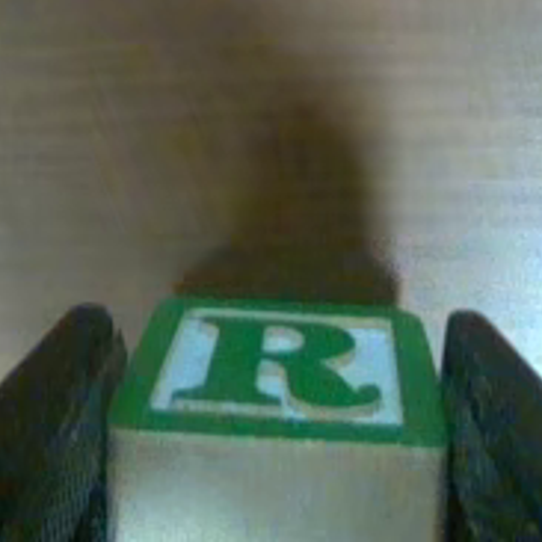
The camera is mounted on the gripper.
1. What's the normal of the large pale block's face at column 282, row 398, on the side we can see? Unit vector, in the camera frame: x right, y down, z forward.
x=0.06, y=-0.91, z=-0.41
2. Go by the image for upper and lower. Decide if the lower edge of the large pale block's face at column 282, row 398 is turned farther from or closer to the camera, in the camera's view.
Closer to the camera.
